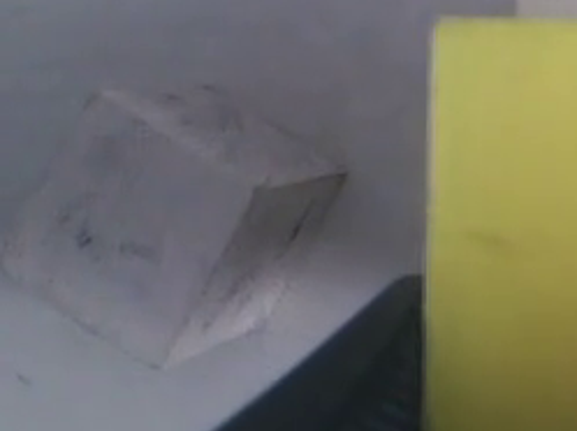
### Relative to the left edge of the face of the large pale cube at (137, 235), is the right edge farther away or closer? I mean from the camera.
Closer.

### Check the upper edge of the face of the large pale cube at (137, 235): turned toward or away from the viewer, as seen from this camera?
Toward.

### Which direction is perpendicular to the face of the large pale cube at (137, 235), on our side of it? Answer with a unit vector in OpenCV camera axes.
[-0.46, 0.11, -0.88]

